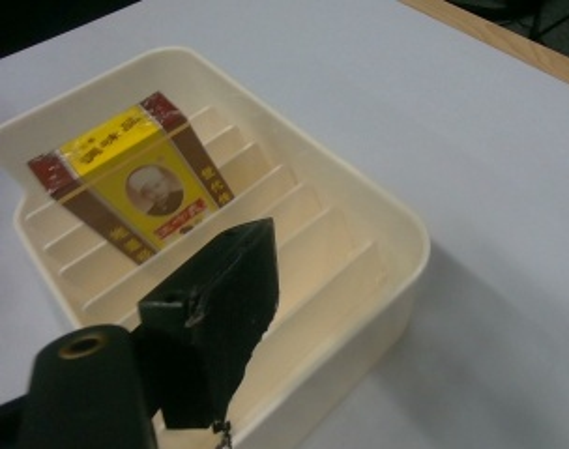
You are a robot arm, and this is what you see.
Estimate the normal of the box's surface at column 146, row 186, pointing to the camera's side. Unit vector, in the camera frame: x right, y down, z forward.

[0.59, 0.59, -0.55]

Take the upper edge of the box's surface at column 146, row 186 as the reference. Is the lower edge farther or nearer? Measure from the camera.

farther

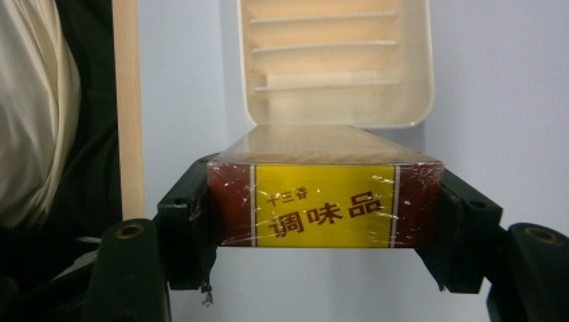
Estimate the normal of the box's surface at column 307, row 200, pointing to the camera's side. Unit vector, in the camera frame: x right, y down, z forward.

[-0.05, 0.26, -0.96]

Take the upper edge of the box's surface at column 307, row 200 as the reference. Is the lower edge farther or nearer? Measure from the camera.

farther

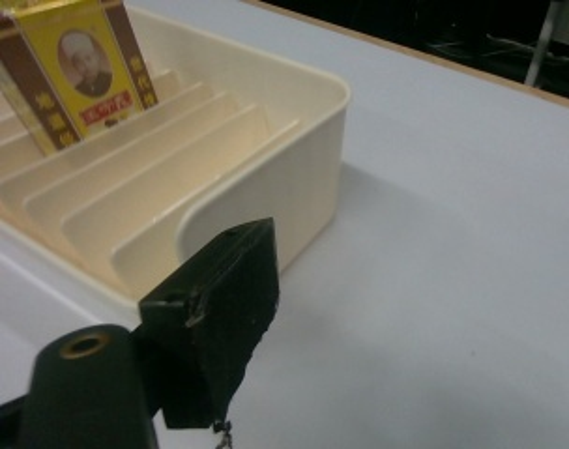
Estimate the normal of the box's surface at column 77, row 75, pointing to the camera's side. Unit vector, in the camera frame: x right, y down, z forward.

[0.77, 0.43, -0.47]

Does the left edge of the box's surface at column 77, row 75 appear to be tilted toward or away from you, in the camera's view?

toward me

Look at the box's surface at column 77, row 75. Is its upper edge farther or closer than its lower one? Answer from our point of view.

closer

